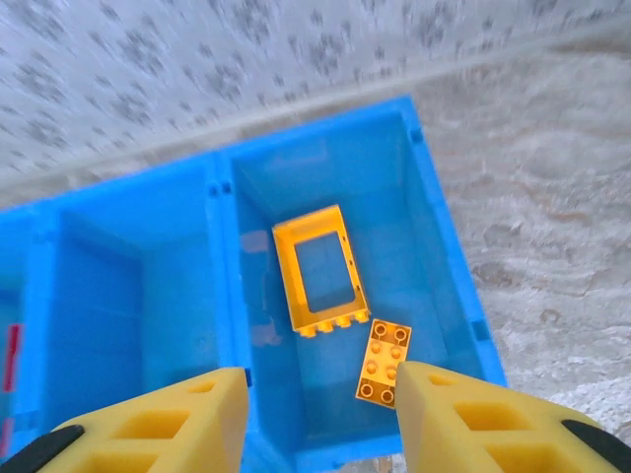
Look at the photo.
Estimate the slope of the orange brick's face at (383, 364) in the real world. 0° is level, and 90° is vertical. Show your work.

Normal (right, down, forward): [-0.23, -0.33, -0.91]
Up: [-0.20, -0.35, -0.92]
Result: 2°

